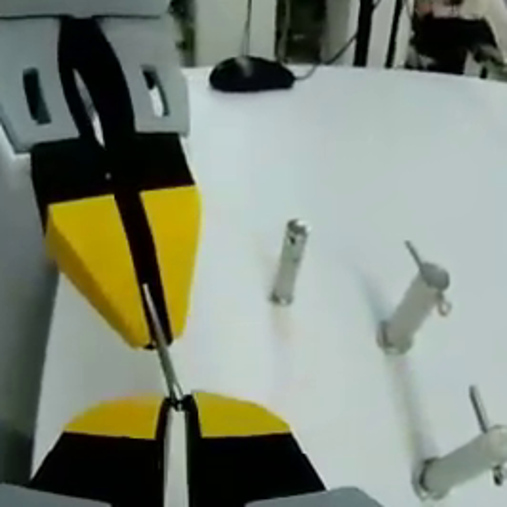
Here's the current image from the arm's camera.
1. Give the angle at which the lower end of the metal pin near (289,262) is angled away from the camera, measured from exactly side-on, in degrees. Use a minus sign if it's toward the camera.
47
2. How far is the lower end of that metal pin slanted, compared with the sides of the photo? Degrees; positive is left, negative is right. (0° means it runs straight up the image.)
14
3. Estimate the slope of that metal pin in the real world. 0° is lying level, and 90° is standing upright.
89 degrees.
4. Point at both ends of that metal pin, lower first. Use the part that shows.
(278,304) and (300,220)
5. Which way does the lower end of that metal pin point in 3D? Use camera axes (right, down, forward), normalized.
x=-0.11, y=0.68, z=0.72
